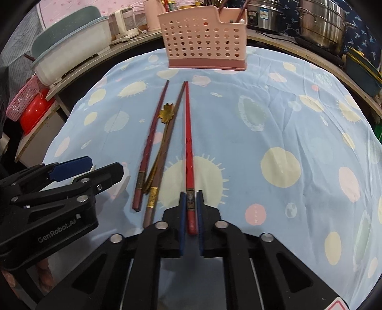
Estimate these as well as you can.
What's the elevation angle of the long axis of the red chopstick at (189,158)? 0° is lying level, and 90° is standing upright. 2°.
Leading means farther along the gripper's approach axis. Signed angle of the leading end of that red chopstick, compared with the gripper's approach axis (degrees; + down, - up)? -41
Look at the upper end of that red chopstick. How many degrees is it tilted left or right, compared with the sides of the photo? Left by 2°.
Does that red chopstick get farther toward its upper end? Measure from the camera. Yes.
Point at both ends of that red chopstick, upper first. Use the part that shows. (187,81) and (192,235)
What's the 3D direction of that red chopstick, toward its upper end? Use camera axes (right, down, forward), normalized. [-0.03, -0.80, 0.60]
